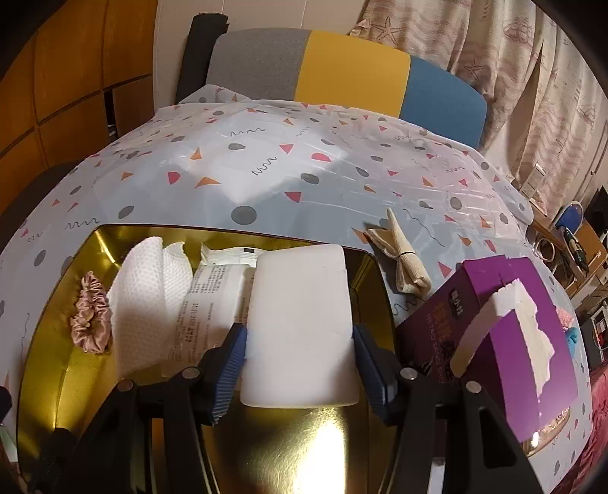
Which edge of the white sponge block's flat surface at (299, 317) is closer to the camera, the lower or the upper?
lower

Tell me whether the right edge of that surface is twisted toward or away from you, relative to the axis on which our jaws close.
toward

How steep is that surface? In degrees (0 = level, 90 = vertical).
18 deg

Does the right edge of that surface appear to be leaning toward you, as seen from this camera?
yep

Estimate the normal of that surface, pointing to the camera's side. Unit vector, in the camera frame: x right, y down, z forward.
(-0.14, -0.70, -0.70)

